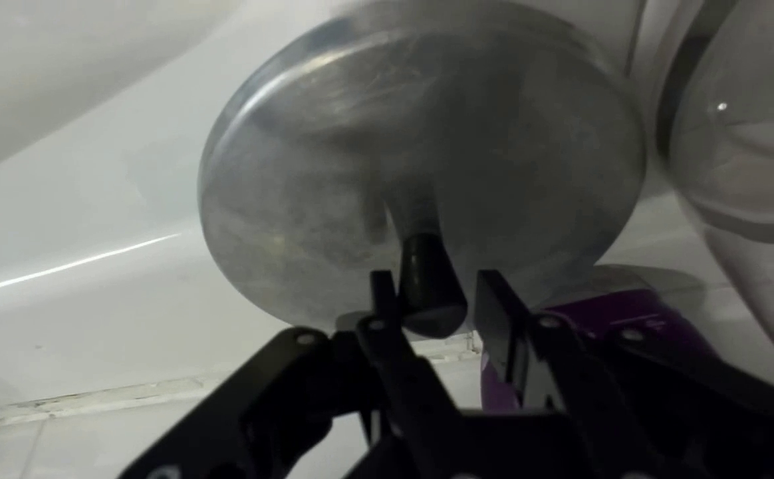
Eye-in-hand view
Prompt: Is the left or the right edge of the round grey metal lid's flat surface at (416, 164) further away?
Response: Right

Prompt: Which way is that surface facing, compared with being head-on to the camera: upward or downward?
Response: Down

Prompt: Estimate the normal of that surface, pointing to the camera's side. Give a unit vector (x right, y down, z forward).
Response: x=0.09, y=0.73, z=-0.68

